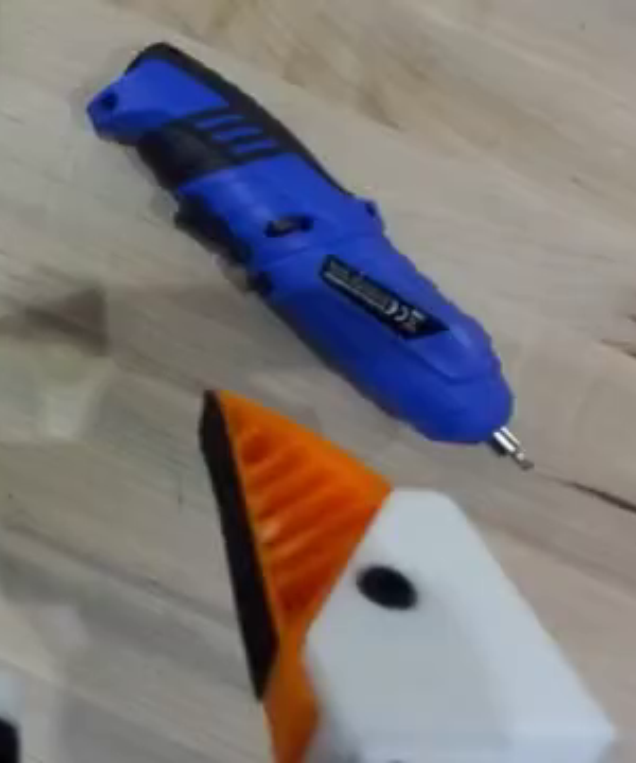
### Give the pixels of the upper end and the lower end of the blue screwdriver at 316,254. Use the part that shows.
128,60 and 525,471

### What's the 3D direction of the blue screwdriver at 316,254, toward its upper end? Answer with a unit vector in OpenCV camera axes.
[-0.65, -0.75, -0.12]

